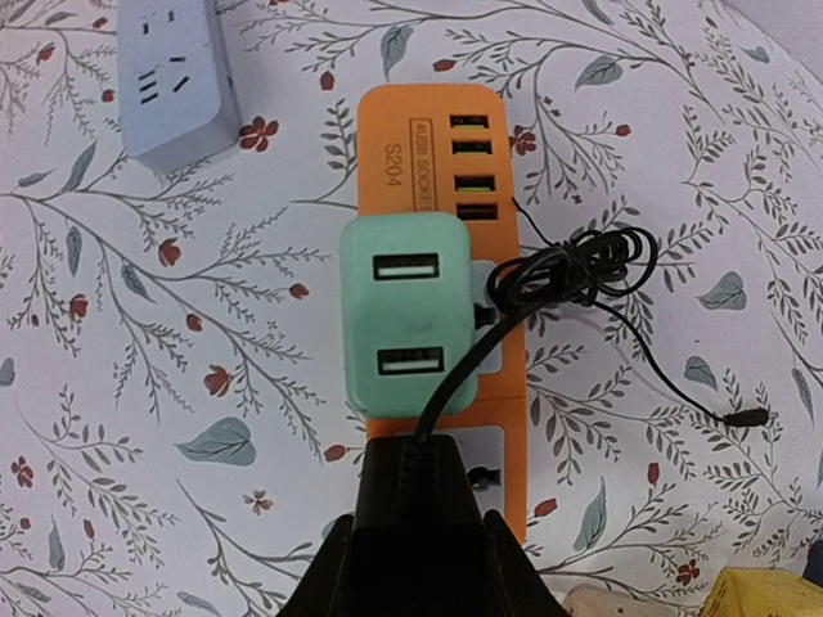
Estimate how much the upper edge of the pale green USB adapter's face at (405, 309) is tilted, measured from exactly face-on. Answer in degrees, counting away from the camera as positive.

2

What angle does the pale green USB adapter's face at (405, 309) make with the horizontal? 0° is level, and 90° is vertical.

3 deg

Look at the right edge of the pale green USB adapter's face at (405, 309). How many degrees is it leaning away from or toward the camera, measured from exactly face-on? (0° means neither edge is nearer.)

away from the camera by 3 deg

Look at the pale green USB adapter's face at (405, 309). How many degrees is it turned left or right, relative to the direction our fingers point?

right by 5 deg

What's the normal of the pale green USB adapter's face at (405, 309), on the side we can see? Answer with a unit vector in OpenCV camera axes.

[0.07, -0.03, -1.00]

